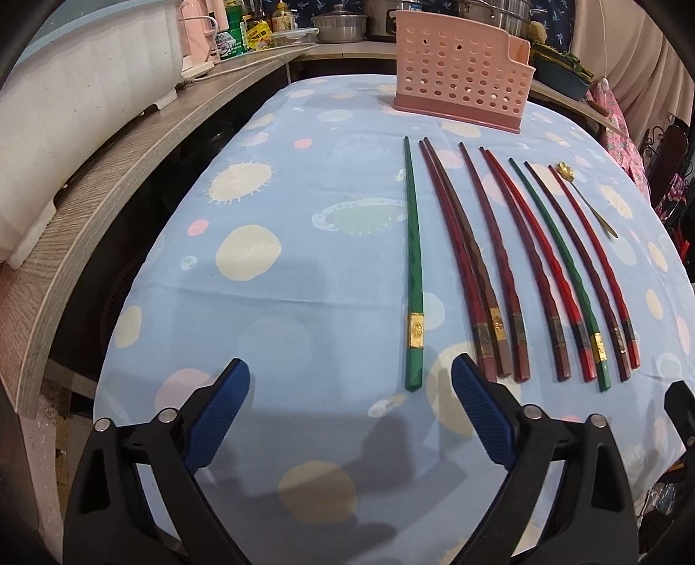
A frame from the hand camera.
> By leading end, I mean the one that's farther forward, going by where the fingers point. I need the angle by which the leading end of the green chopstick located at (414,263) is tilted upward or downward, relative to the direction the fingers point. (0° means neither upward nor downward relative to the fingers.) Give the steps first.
Ends: upper (406,136); lower (412,391)
Axis, lower to upper (right, down, forward): x=0.13, y=-0.83, z=0.55
Fingers: x=-0.01, y=-0.27, z=0.96
Result: 41 degrees upward.
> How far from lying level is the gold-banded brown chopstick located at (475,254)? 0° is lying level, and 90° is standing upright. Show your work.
Ends: upper (424,137); lower (507,376)
Axis, lower to upper (right, down, forward): x=0.00, y=-0.84, z=0.55
Up: x=-0.05, y=-0.54, z=-0.84
Result: 1 degree.
